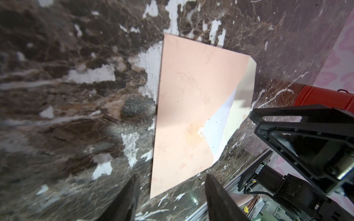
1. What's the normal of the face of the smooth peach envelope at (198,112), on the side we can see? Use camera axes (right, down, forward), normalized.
x=0.58, y=0.39, z=-0.72
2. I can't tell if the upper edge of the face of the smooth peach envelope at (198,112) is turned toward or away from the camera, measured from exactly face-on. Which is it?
toward
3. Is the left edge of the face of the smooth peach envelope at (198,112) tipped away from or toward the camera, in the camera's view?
toward
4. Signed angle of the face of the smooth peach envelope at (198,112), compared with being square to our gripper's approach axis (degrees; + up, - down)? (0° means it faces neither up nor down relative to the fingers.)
-1
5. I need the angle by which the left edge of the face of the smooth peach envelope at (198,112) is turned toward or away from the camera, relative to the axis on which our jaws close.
toward by 33°
